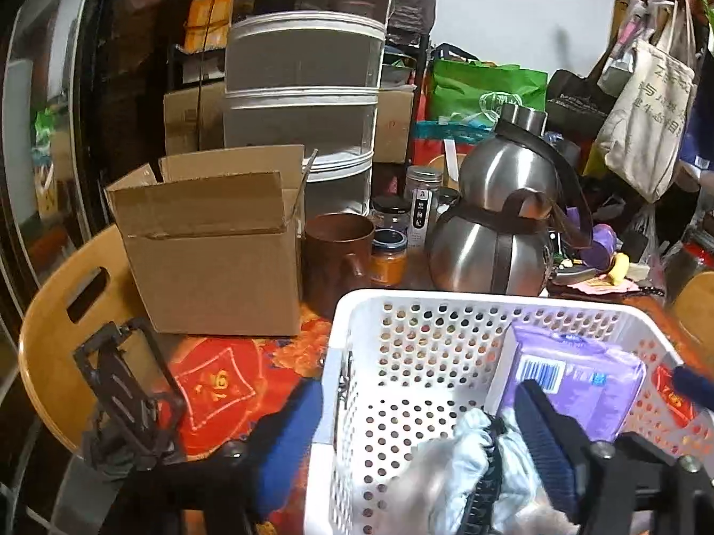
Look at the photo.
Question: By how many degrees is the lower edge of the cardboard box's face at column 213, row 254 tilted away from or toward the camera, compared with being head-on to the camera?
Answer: away from the camera by 39 degrees

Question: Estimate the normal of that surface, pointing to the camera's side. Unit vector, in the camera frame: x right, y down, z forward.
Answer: x=0.04, y=0.63, z=-0.78

